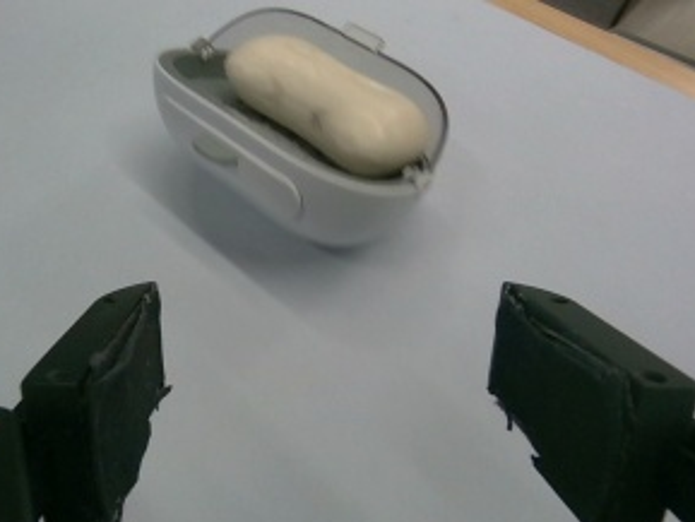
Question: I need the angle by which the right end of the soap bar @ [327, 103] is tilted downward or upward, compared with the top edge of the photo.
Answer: 31 deg down

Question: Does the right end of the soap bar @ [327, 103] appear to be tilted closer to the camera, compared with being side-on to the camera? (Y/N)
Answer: Y

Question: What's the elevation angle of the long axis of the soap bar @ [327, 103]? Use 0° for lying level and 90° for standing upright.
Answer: 1 deg

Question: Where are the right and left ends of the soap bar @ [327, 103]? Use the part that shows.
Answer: [419, 158] and [232, 46]

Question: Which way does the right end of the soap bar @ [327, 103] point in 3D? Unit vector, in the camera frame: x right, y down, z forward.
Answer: (0.79, 0.57, -0.24)

